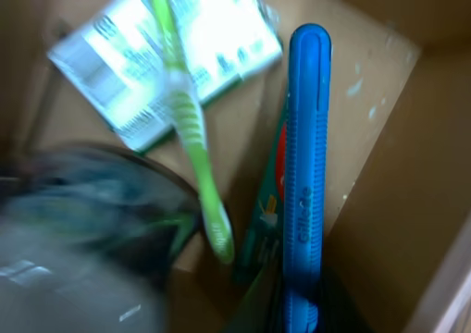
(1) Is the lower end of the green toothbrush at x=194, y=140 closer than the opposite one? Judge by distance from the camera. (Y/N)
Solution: N
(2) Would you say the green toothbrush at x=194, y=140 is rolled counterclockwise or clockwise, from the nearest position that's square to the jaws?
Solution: counterclockwise
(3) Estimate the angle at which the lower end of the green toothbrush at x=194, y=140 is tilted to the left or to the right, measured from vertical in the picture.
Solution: 15 degrees to the right
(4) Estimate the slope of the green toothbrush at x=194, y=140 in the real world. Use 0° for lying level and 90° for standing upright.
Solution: 5 degrees
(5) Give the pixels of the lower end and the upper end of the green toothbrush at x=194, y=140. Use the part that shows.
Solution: x=227, y=263 and x=158, y=0
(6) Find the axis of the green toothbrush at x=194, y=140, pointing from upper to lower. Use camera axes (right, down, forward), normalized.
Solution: (0.20, 0.93, 0.31)
